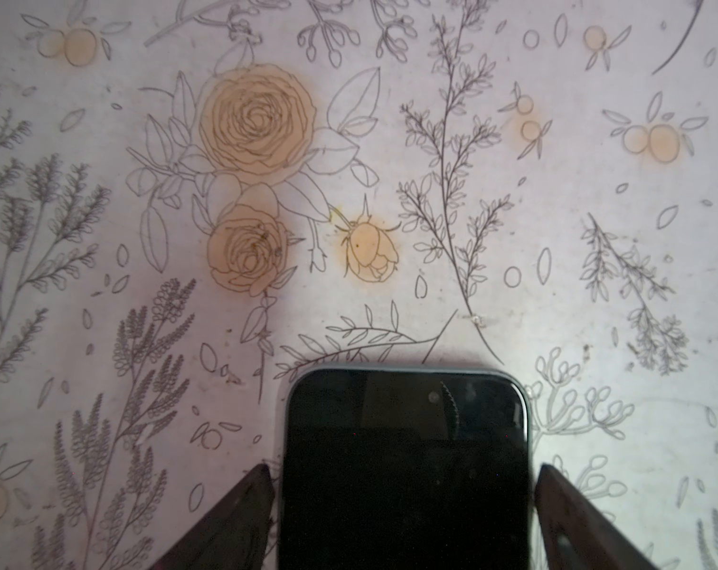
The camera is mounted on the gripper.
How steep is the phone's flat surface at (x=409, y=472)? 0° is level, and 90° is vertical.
2 deg.

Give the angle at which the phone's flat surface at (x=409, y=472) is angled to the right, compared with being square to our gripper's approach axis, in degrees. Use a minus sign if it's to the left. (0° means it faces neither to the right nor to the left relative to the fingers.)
0

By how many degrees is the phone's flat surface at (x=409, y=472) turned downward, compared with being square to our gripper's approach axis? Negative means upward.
-29

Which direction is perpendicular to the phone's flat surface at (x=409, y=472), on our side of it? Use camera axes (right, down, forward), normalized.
[-0.13, -0.08, -0.99]

